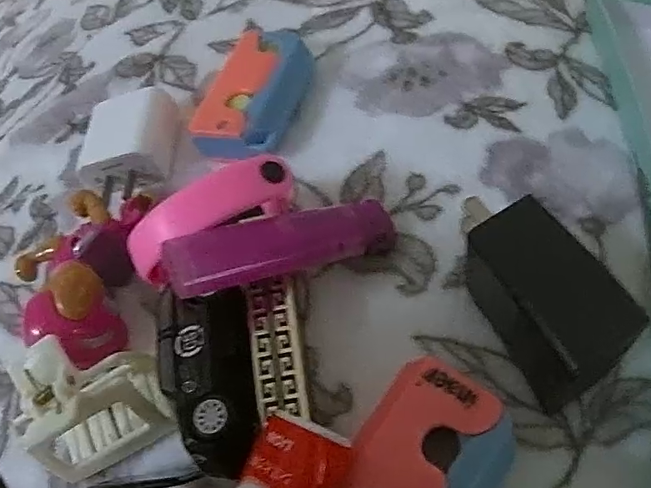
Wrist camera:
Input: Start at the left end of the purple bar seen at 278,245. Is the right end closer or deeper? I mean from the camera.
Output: deeper
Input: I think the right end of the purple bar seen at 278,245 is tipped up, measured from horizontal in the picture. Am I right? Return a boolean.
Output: true
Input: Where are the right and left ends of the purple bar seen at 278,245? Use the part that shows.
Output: 392,218 and 165,276
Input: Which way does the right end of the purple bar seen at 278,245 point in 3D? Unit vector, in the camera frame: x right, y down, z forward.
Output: [0.82, -0.21, 0.52]
